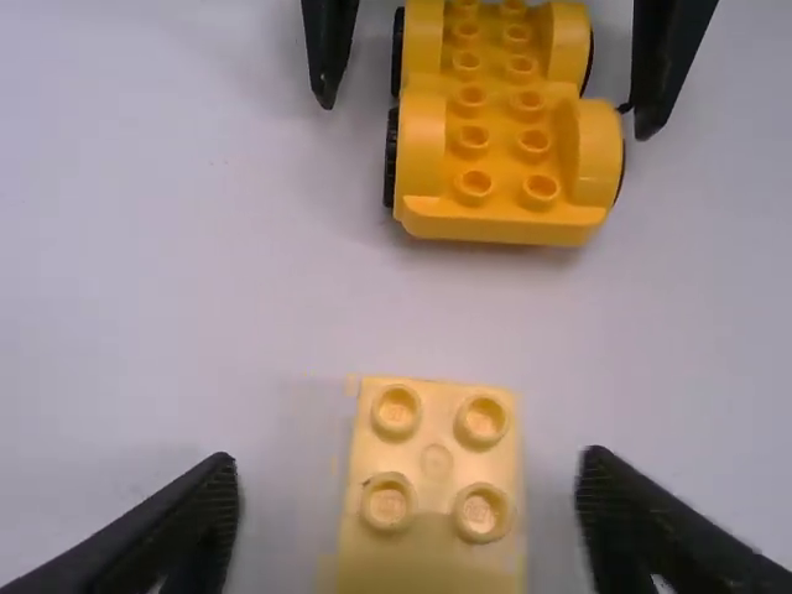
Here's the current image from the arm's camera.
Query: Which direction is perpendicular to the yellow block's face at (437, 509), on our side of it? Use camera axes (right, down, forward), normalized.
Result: [0.06, -0.44, -0.90]
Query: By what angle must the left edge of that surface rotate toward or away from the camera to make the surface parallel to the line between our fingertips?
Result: Turn it 5° away from the camera.
